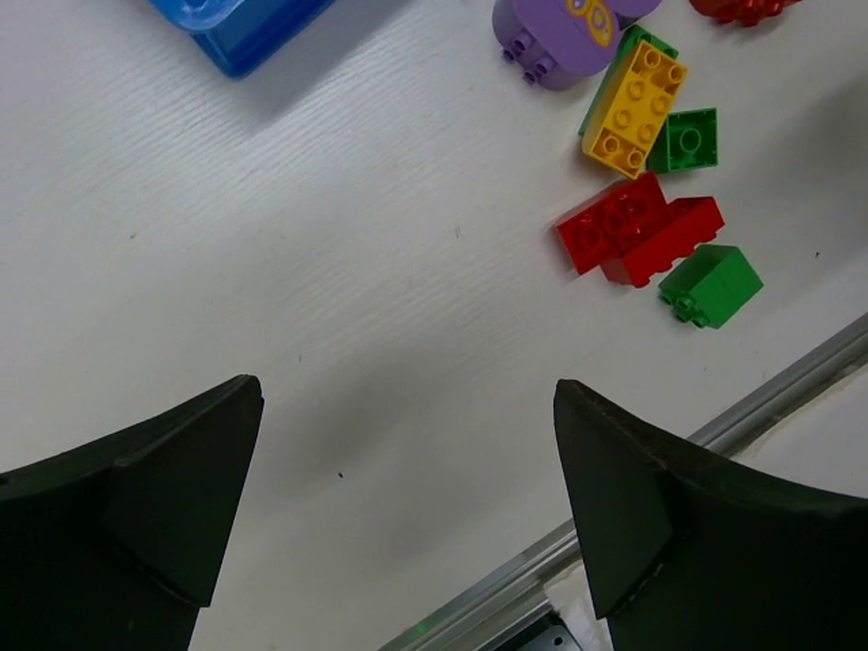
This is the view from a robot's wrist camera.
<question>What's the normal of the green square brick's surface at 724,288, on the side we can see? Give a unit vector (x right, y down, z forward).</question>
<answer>(0.19, 0.18, -0.97)</answer>
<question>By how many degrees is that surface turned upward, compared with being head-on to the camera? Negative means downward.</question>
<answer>-10</answer>
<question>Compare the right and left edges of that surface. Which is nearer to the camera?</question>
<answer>the left edge</answer>
